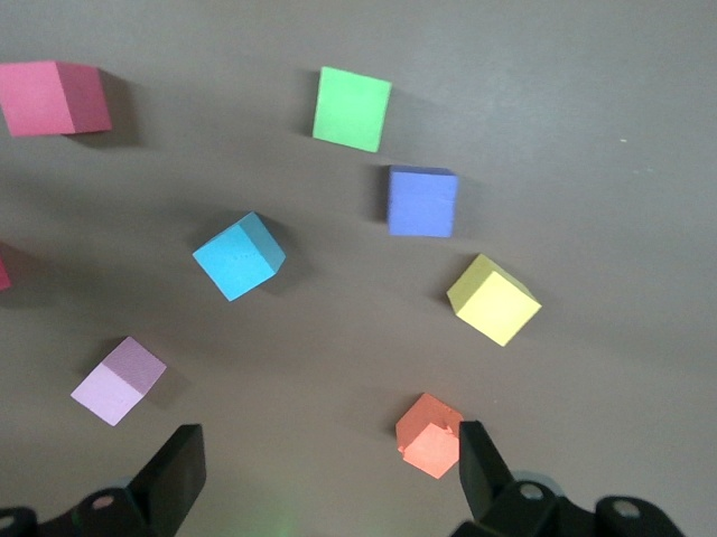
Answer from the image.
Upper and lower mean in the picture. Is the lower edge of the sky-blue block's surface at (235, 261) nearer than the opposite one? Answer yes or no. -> No.
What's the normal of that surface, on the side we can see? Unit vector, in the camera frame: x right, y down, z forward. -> (-0.03, 0.33, -0.94)
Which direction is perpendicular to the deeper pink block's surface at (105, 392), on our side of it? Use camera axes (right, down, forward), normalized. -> (0.00, 0.34, -0.94)
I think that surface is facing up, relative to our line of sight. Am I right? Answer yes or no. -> No.
